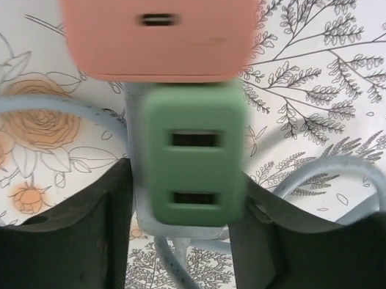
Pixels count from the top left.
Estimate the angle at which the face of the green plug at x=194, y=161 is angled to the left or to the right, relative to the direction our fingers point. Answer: 1 deg to the left
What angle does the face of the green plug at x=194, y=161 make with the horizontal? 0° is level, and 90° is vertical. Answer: 6 deg
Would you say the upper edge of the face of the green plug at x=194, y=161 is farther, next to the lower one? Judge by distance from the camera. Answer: No
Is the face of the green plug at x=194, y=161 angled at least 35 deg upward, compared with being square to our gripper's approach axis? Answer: No
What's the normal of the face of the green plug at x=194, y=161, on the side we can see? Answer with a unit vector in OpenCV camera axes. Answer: [0.01, 0.53, -0.85]
